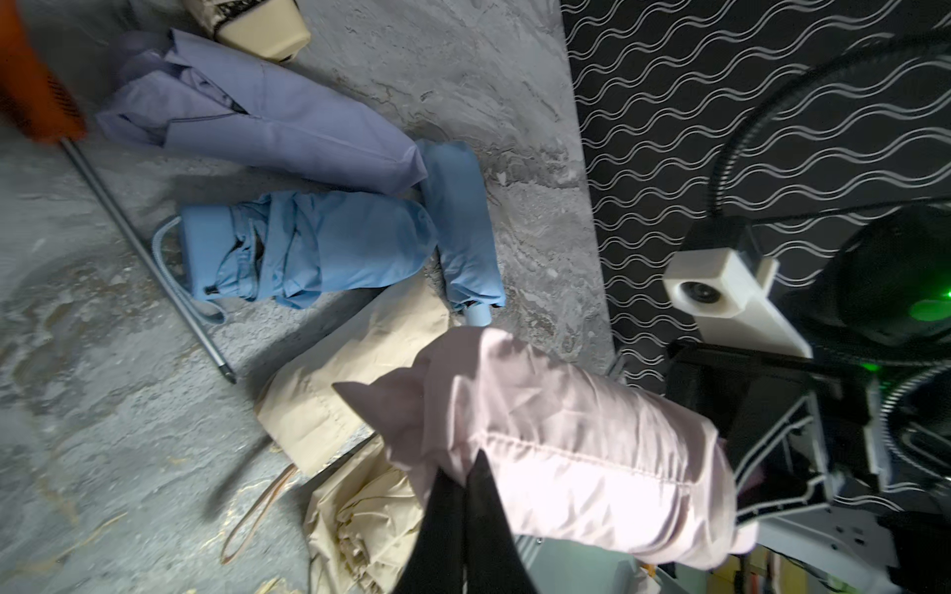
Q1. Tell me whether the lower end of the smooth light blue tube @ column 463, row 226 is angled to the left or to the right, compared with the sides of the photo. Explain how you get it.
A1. Ends: lower column 481, row 312; upper column 443, row 134
Result: Right.

